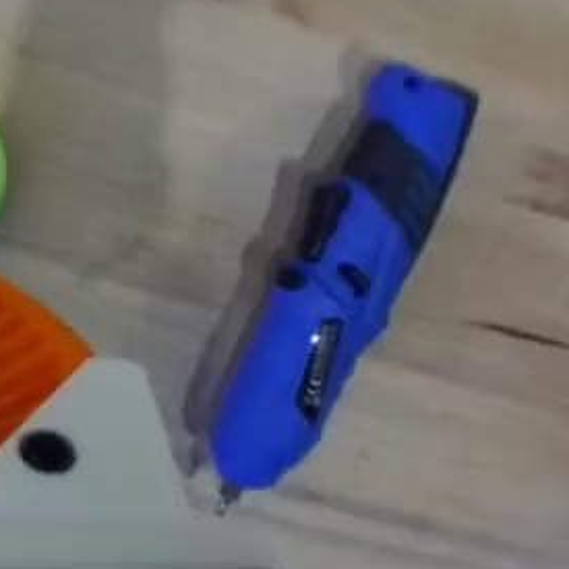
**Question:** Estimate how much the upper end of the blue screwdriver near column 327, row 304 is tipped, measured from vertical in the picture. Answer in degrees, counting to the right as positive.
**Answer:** 28

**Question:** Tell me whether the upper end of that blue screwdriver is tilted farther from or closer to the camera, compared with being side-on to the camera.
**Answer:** Closer.

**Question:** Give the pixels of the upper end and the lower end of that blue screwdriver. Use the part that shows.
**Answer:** column 449, row 77 and column 215, row 511

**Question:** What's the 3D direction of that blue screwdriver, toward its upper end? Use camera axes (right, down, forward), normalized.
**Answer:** (0.42, -0.89, -0.20)

